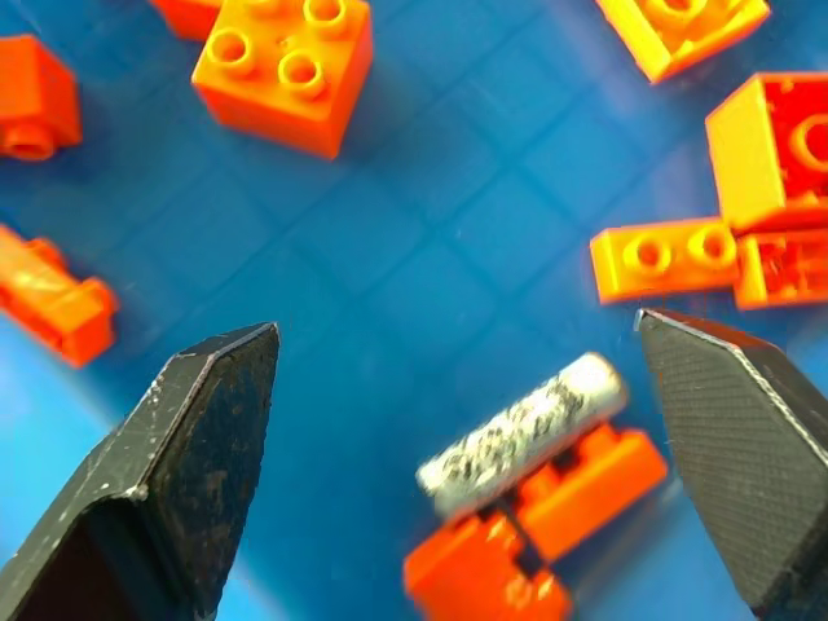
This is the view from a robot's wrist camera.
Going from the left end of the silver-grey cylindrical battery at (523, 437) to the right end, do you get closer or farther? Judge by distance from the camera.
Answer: Farther
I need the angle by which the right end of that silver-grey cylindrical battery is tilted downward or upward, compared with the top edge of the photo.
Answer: 36° up
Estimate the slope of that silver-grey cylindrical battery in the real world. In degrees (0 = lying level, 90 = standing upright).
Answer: 1°
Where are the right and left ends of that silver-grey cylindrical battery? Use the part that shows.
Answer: (616, 371) and (431, 503)
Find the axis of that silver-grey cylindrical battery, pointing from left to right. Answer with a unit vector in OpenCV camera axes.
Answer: x=0.83, y=-0.54, z=0.14
